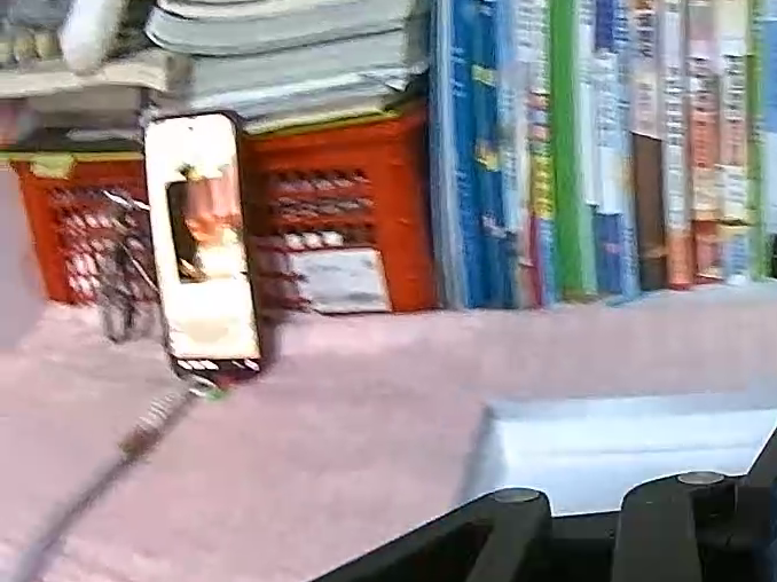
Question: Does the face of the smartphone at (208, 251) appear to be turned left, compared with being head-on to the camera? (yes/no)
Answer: yes

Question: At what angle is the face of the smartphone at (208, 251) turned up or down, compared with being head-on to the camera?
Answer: 11 deg down

